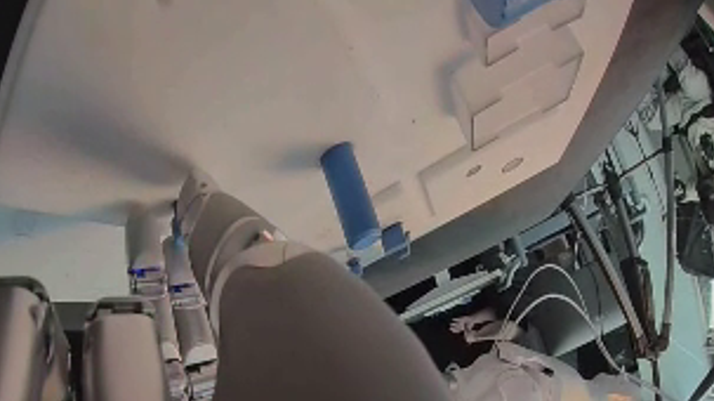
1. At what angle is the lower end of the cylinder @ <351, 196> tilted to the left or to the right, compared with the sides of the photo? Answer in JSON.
{"direction": "right", "degrees": 19}
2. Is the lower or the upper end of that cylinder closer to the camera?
lower
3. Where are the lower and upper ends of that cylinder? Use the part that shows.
<368, 246> and <333, 147>
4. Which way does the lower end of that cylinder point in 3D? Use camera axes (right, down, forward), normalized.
[0.37, 0.83, -0.41]
